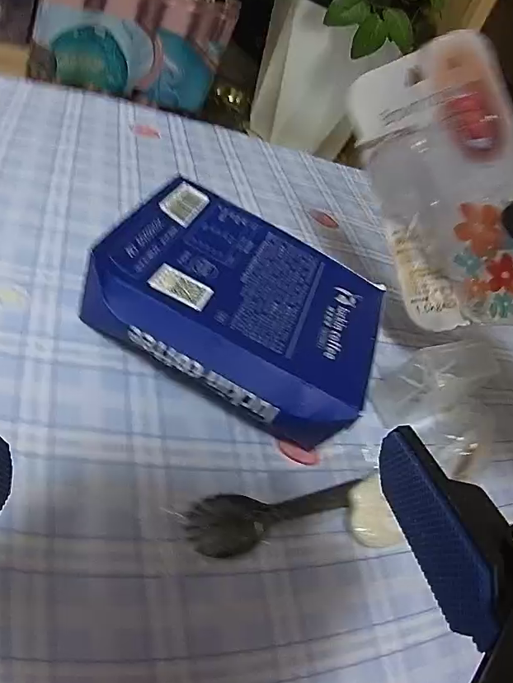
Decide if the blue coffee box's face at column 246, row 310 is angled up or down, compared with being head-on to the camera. Up
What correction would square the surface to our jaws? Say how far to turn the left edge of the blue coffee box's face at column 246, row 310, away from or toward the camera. Turn it away from the camera by 18°
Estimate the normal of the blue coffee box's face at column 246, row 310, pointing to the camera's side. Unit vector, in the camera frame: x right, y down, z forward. [0.40, -0.64, -0.66]
